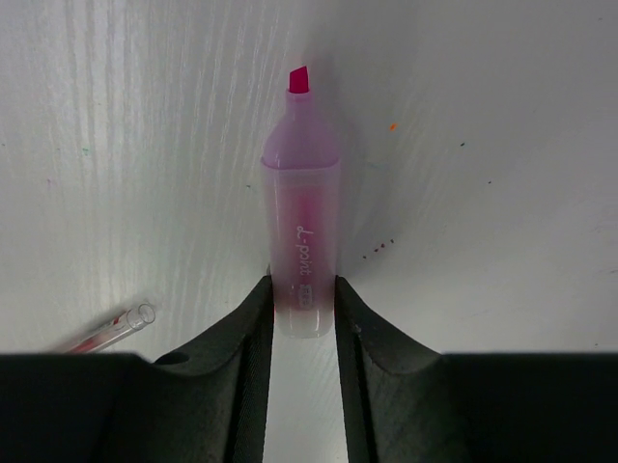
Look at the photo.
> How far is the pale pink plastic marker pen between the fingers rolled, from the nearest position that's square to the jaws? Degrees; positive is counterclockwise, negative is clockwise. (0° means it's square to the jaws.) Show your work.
Ends: upper (x=296, y=67); lower (x=308, y=337)
Axis, lower to upper (right, down, forward): x=-0.03, y=-0.86, z=-0.51
Fingers: x=-0.01, y=-0.76, z=0.65
Result: 2
